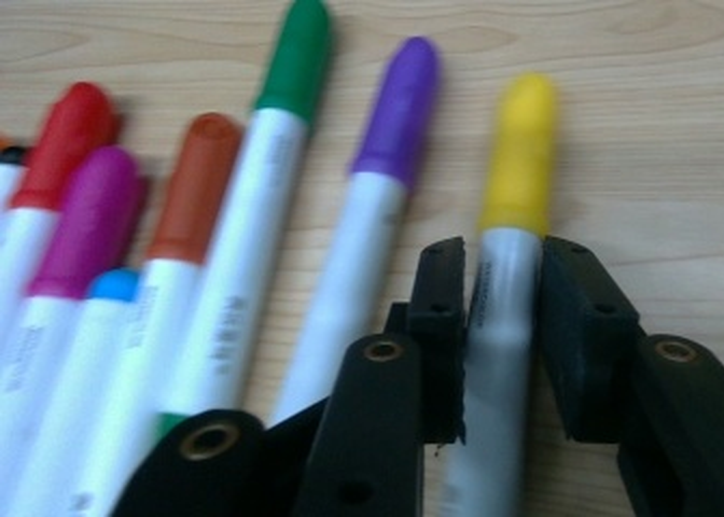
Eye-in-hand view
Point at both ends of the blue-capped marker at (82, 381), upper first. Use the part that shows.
(118, 268) and (37, 515)
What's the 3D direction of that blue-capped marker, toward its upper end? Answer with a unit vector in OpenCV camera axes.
(0.10, -0.93, 0.36)
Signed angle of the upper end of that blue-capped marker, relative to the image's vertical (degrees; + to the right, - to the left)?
18
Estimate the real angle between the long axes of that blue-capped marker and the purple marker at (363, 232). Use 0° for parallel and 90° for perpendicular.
14 degrees
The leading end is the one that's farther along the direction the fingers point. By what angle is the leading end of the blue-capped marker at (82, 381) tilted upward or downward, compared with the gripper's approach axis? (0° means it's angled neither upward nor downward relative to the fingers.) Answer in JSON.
{"direction": "up", "degrees": 50}
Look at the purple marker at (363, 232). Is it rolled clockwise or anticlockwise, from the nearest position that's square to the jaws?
Clockwise
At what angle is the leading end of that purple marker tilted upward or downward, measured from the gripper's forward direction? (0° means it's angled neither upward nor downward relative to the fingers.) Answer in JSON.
{"direction": "up", "degrees": 56}
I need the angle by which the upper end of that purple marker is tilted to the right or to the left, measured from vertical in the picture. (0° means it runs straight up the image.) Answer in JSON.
{"direction": "right", "degrees": 18}
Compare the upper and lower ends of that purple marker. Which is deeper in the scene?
Upper
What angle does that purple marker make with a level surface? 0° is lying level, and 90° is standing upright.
2 degrees
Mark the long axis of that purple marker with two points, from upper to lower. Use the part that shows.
(428, 40) and (300, 427)
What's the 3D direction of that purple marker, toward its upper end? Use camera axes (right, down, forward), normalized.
(0.30, -0.93, 0.22)
